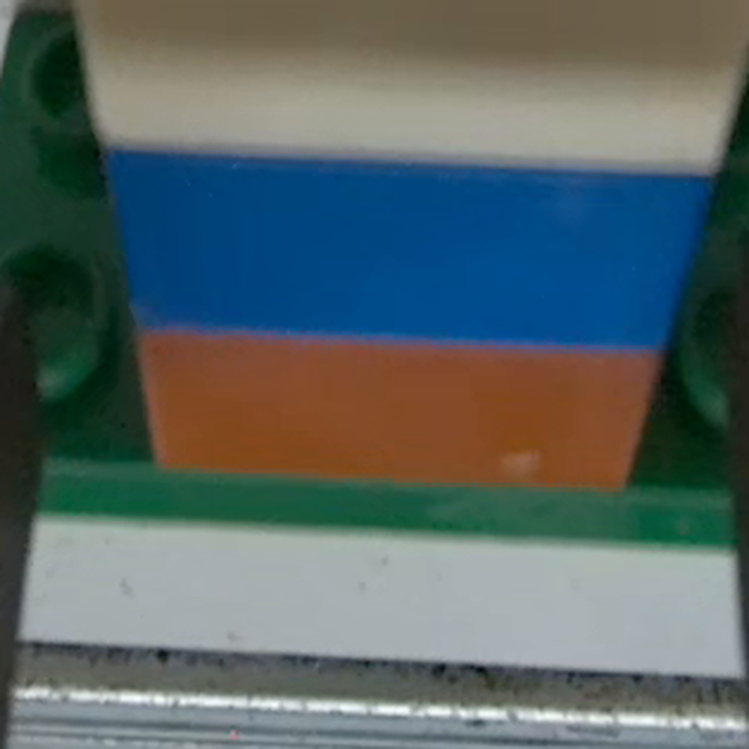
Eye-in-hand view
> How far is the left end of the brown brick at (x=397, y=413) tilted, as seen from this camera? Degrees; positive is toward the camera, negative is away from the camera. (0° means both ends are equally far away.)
6
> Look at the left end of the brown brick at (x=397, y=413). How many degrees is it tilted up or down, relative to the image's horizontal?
3 deg up
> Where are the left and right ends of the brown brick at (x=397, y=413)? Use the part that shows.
(x=136, y=401) and (x=663, y=424)
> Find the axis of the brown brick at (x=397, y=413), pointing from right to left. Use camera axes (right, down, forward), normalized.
[-1.00, -0.03, -0.08]
